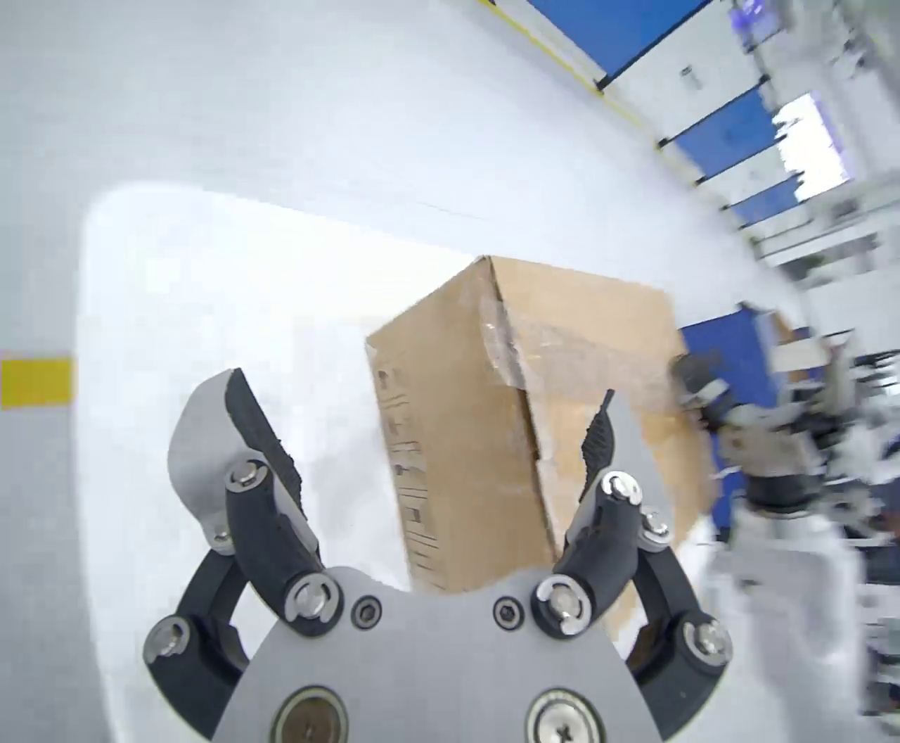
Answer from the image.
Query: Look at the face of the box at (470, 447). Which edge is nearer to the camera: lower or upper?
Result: Upper
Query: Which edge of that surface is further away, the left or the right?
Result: Left
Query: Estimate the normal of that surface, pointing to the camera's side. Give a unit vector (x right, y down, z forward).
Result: (-0.74, 0.10, -0.66)
